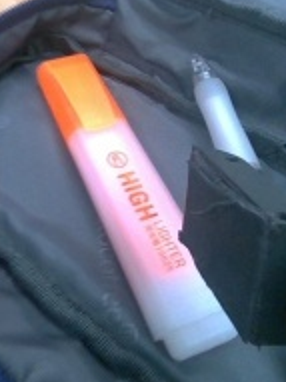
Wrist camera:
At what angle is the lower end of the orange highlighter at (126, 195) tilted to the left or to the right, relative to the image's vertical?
Right by 25 deg
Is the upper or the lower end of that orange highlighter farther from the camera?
Upper
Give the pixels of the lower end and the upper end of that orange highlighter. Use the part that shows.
(199, 352) and (60, 53)
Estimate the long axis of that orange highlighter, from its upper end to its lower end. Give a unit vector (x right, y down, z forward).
x=0.39, y=0.82, z=-0.42
